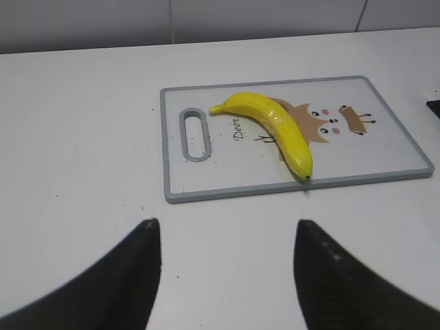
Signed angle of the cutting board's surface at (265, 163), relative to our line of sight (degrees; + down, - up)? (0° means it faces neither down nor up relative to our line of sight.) -41
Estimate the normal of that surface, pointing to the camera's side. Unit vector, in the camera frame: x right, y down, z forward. [0.04, -0.65, -0.76]
